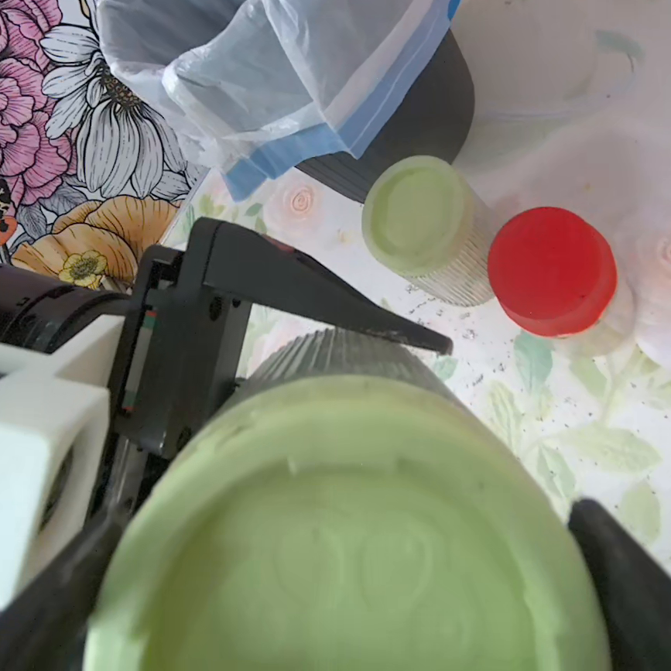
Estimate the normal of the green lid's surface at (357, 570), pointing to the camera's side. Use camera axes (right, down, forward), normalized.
(-0.08, 0.22, -0.97)
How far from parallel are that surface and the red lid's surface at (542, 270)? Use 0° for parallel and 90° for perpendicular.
33 deg
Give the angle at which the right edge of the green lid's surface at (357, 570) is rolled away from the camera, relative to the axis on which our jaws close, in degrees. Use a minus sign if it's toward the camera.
-3
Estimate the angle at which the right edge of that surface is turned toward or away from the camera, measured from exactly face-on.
Toward by 3 deg
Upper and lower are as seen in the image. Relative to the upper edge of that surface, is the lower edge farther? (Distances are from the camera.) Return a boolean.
True
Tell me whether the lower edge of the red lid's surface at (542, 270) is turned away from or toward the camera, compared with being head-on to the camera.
Toward
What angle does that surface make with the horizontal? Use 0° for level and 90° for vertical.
4 deg
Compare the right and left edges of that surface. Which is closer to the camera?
Right
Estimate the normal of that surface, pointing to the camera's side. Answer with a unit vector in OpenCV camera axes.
(-0.53, -0.09, -0.84)
